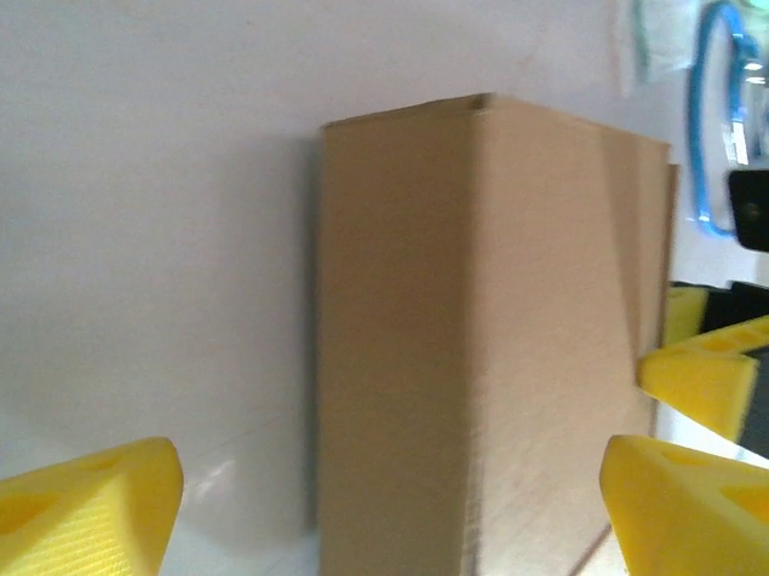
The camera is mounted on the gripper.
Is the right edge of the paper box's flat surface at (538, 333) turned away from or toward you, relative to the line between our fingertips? away from me
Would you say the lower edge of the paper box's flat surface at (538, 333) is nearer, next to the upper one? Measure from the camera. no
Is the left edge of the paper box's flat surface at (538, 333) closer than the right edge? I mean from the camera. yes
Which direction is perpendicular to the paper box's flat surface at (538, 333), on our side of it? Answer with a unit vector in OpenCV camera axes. x=0.72, y=0.13, z=-0.68
